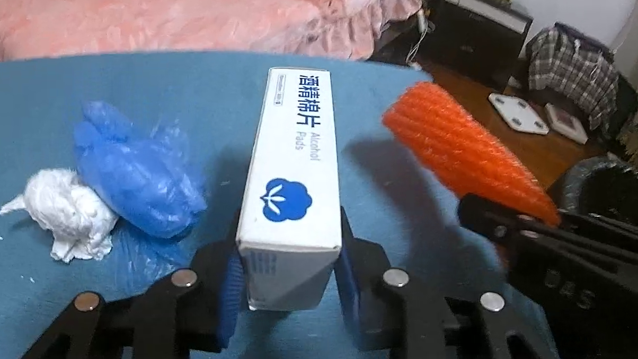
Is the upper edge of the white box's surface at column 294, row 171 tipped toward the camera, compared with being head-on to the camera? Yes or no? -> No.
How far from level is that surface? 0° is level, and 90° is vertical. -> 5°.
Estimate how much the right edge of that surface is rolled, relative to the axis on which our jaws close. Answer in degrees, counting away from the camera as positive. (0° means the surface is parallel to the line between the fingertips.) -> 1
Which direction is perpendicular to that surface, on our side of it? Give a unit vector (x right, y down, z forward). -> (0.10, -0.66, -0.75)
